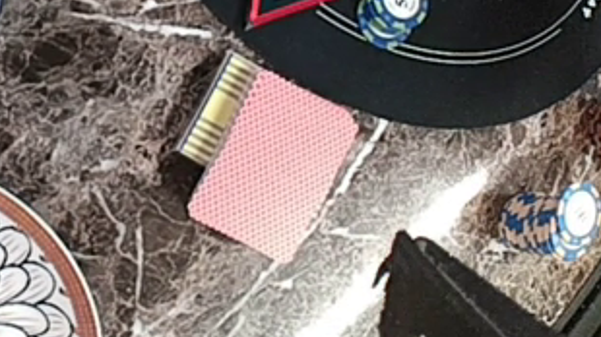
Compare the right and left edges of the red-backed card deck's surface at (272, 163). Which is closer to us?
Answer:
left
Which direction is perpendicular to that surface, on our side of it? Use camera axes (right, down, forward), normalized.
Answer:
[0.34, -0.01, -0.94]
